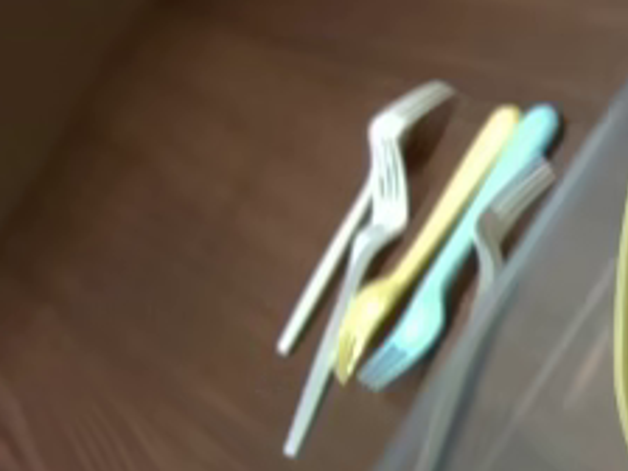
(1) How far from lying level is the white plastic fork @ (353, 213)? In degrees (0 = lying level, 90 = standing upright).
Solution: 6°
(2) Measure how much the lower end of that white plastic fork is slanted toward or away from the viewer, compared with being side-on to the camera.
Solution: 0°
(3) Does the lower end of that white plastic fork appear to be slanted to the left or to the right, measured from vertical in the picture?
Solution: left
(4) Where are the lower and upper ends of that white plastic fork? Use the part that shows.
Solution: (282, 355) and (425, 71)
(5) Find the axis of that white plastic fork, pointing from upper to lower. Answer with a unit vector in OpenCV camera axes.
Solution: (-0.44, 0.90, 0.04)
